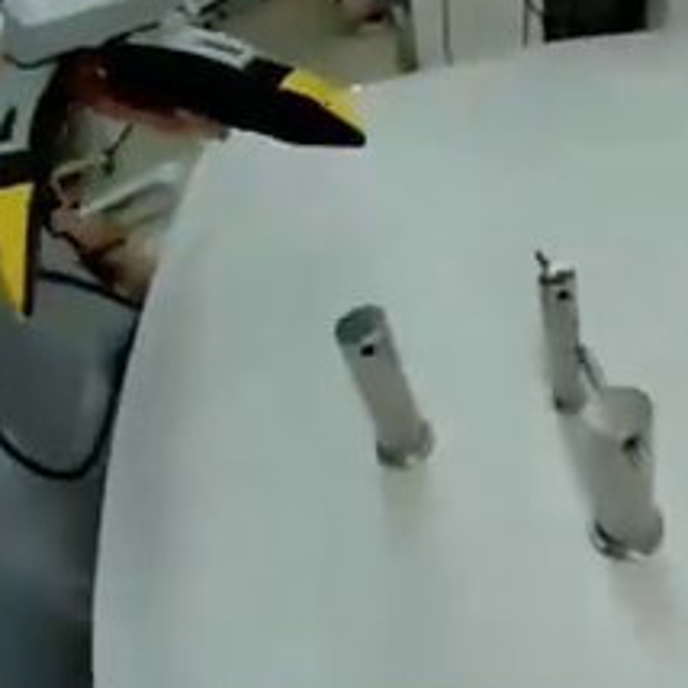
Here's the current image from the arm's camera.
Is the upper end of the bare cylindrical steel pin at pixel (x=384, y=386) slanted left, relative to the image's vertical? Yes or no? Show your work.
Ends: upper (x=356, y=309); lower (x=415, y=463)
Result: Yes
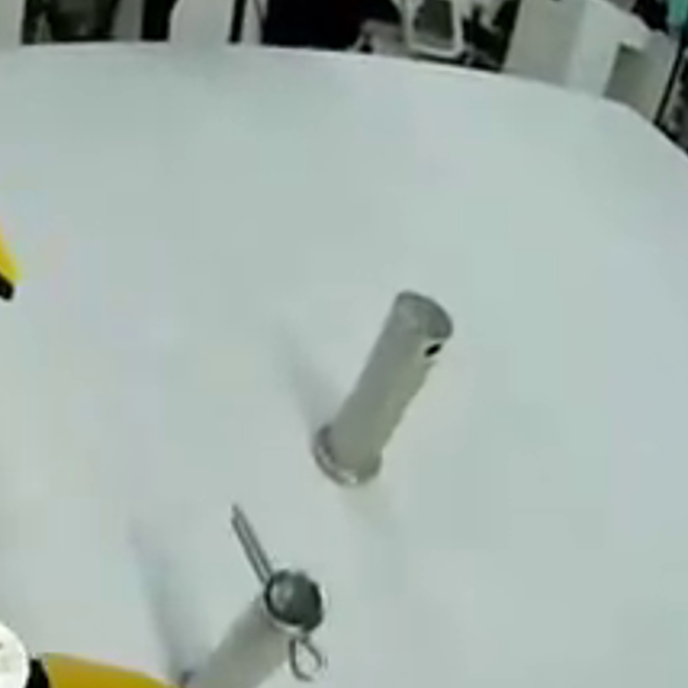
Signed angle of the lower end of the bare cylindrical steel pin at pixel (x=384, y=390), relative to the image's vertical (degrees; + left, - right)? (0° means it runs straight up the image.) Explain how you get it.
Ends: lower (x=331, y=477); upper (x=432, y=300)
Result: 30
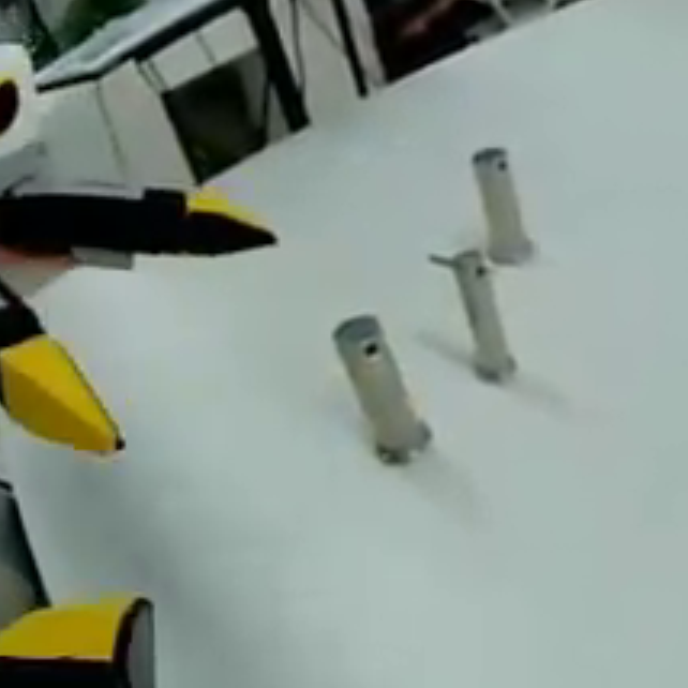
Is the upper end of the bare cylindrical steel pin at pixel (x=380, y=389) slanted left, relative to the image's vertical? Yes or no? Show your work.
Ends: upper (x=351, y=318); lower (x=409, y=458)
Result: Yes
